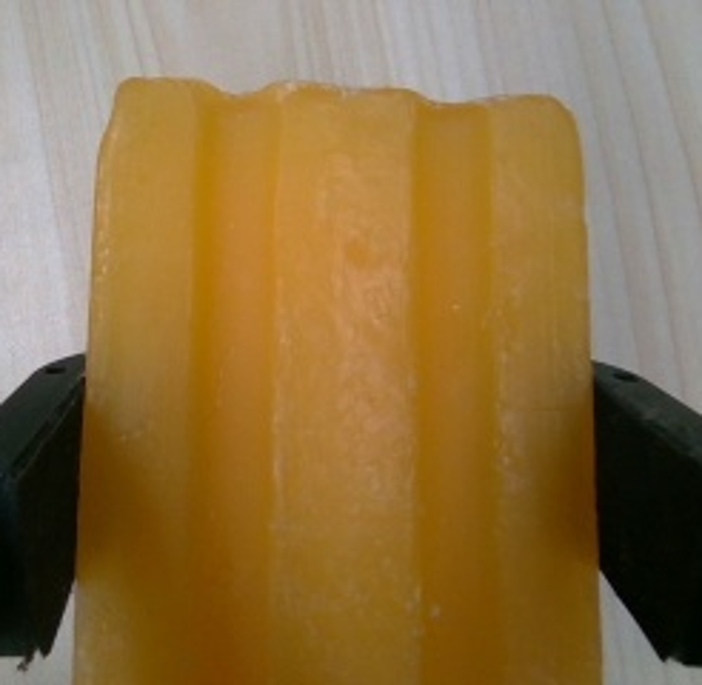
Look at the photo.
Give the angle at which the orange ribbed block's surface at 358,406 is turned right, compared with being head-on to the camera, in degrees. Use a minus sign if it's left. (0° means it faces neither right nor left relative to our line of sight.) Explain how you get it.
Normal (right, down, forward): x=0.11, y=-0.10, z=-0.99
Result: 7

